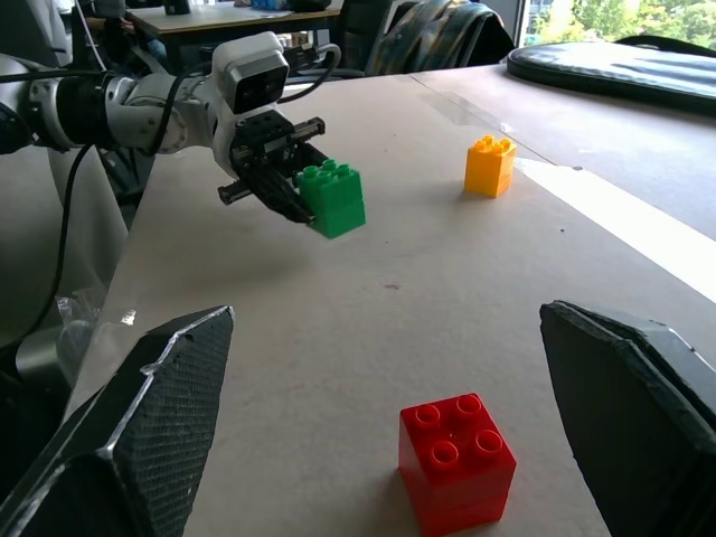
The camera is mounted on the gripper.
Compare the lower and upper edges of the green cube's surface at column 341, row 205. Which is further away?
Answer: the lower edge
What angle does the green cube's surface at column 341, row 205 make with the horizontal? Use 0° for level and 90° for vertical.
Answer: 89 degrees
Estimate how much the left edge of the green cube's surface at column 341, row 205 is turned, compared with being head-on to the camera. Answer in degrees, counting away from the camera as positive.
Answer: -29
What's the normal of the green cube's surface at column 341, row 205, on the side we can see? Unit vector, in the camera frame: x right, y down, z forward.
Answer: (0.47, 0.49, -0.74)
